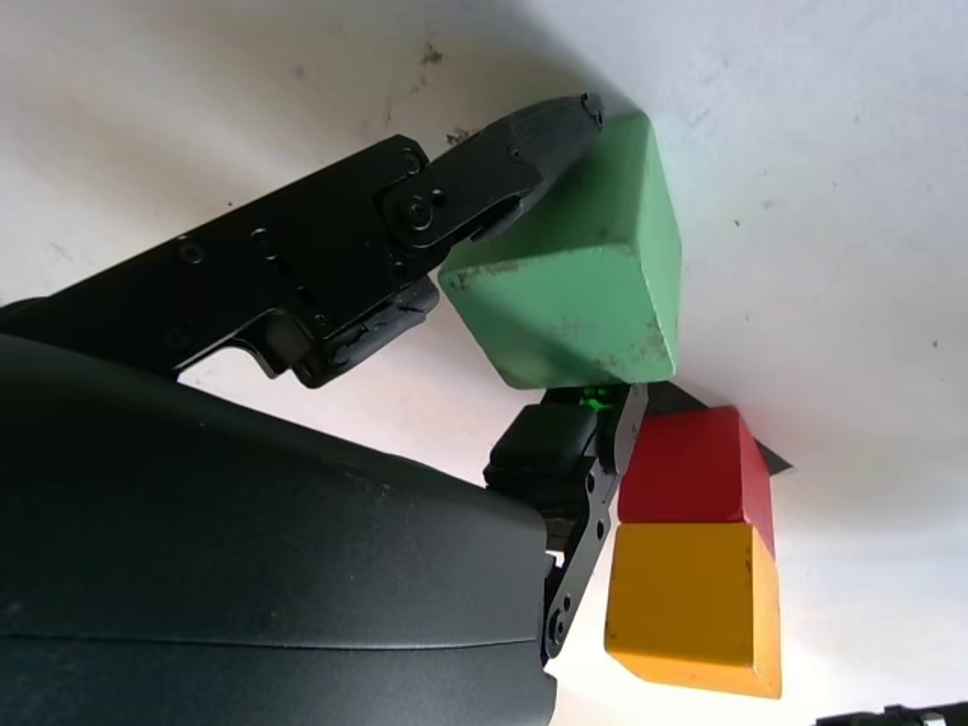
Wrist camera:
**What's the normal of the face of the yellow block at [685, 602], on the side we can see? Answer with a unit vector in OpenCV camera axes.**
[-0.51, -0.61, -0.61]

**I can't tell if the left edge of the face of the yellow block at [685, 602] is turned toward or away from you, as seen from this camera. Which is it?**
away

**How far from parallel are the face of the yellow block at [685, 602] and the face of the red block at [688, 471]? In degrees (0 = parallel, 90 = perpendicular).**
4°

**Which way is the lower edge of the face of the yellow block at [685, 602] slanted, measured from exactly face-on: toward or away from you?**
toward

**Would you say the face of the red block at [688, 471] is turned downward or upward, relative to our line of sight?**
up

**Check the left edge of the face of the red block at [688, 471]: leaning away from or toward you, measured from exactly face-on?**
away

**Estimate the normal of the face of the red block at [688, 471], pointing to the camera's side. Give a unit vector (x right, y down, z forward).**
[-0.55, -0.62, -0.57]

